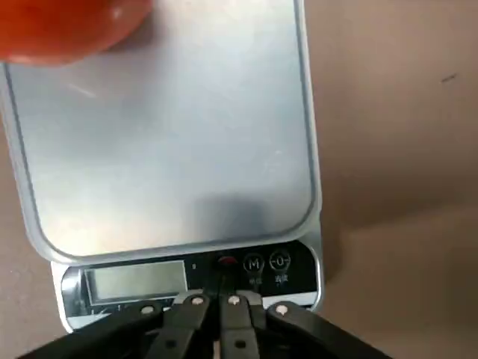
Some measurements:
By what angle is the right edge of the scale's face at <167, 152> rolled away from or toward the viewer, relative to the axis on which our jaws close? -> 3 deg away
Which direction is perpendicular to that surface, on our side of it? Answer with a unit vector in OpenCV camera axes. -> [0.03, 0.09, -1.00]
